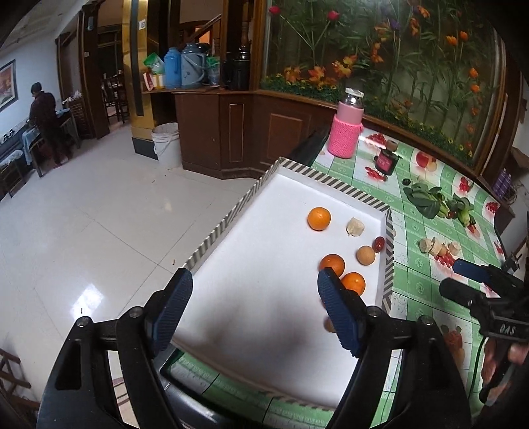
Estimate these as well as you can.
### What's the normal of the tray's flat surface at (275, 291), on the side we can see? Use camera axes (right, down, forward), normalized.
(0.16, -0.69, -0.71)

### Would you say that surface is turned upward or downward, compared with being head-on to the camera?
Upward

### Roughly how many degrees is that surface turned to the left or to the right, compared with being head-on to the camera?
13° to the right

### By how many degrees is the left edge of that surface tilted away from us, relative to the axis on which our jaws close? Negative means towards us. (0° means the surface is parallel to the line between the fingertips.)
-6

